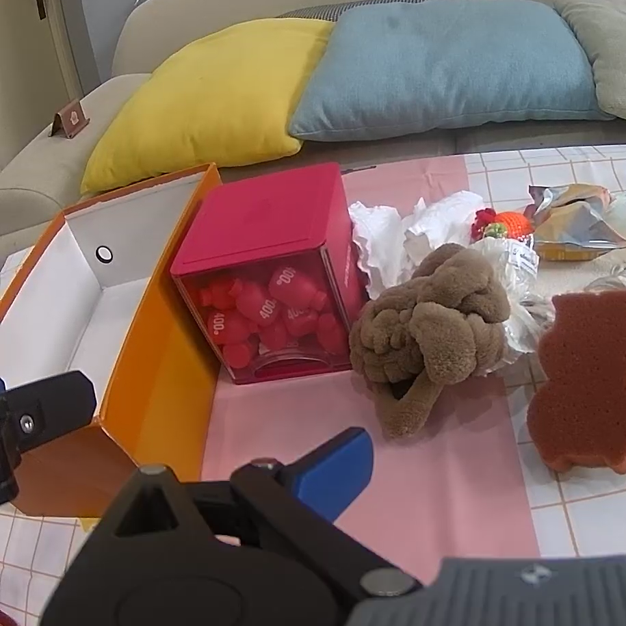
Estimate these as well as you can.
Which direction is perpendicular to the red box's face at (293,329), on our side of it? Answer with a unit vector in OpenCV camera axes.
[-0.09, 0.62, -0.78]
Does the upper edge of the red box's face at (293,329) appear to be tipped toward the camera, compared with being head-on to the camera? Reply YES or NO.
YES
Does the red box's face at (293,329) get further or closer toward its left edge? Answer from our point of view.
further
